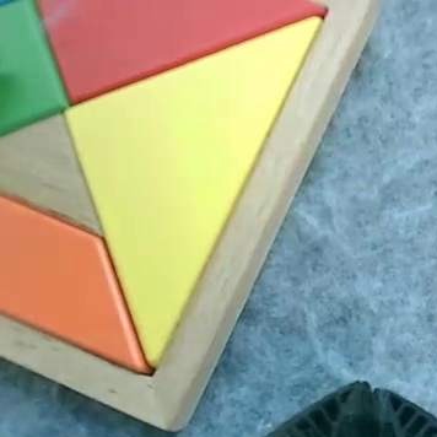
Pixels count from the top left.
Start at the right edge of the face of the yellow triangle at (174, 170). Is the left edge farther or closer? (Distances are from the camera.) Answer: Farther
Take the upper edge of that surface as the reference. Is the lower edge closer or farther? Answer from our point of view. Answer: Closer
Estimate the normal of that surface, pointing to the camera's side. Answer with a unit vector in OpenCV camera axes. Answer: x=-0.30, y=-0.27, z=-0.91
